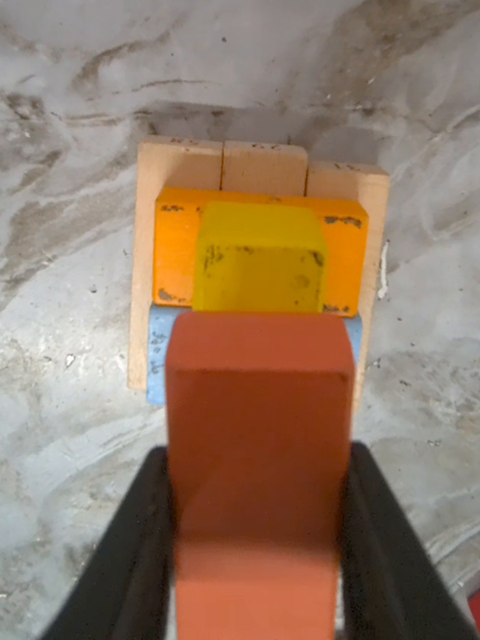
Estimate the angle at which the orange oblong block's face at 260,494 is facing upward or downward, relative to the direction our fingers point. up by 10 degrees
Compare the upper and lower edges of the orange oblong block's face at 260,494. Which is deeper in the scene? lower
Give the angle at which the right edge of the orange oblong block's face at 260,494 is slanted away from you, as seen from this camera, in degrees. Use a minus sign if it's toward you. -1
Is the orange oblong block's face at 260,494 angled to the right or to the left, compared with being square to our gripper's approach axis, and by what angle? left by 1 degree
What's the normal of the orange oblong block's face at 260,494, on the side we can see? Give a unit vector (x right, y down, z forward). (-0.04, 0.51, -0.86)
